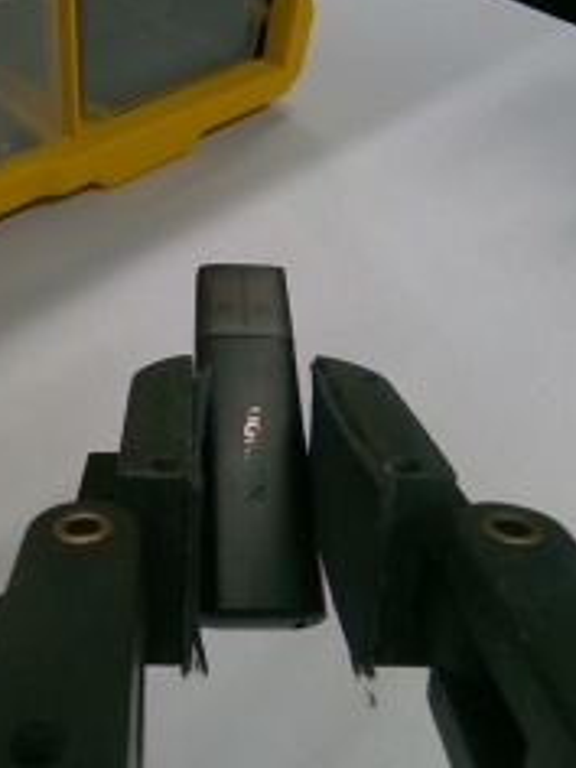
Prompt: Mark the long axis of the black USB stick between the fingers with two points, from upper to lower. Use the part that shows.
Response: column 244, row 264 and column 266, row 627

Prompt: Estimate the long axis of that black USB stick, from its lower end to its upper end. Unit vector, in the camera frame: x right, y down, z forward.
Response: x=-0.08, y=-0.85, z=0.52

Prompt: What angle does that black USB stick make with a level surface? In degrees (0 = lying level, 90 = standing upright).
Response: 8 degrees.

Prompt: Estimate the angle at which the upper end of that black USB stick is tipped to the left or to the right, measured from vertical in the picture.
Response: Left by 3 degrees.

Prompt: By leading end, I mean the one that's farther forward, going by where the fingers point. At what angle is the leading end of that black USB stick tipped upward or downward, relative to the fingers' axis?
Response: Up by 41 degrees.

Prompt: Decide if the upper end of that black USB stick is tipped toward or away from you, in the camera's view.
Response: Away.

